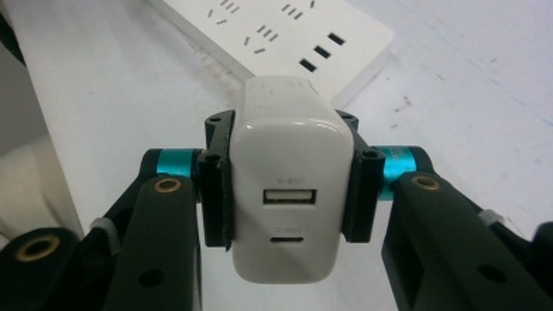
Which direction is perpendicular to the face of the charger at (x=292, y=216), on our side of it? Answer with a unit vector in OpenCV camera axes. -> (0.09, 0.45, -0.89)
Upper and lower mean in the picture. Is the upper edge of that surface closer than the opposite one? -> yes
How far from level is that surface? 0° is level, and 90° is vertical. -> 48 deg
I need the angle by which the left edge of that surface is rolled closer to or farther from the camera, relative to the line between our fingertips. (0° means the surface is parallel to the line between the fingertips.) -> 1 deg closer
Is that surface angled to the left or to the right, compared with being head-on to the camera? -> right
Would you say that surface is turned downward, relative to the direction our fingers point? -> yes
